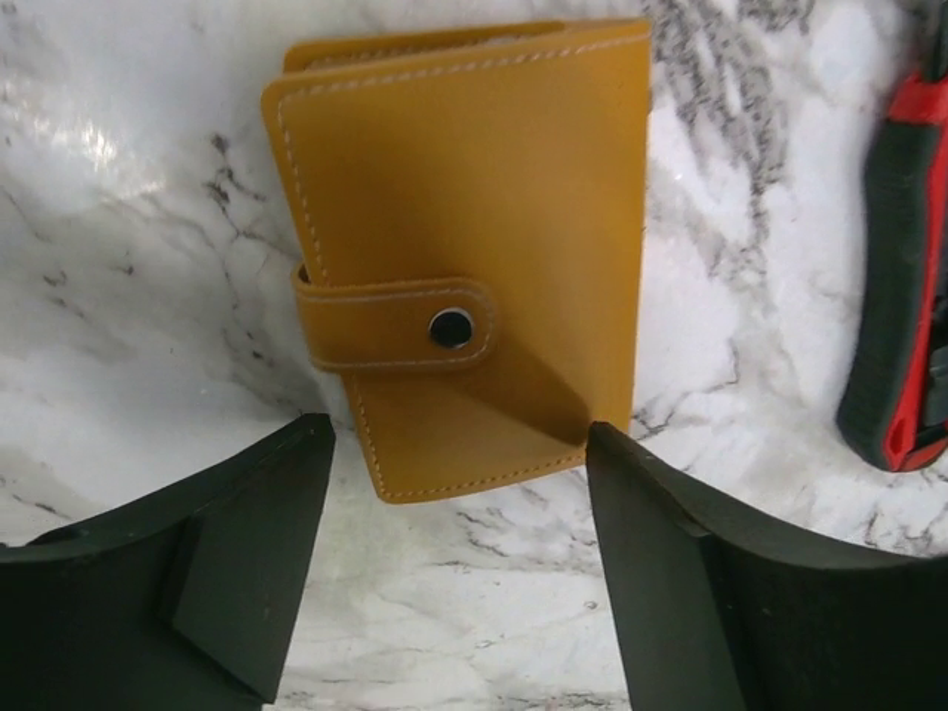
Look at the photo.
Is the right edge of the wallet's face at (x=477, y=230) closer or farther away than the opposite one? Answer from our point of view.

Farther away

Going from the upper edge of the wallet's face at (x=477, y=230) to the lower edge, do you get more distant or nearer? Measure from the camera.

More distant

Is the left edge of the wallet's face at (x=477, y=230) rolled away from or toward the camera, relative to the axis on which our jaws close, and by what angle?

13° toward the camera

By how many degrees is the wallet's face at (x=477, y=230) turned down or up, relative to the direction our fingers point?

19° up

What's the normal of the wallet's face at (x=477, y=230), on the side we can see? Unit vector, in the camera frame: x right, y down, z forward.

[0.21, 0.49, -0.85]

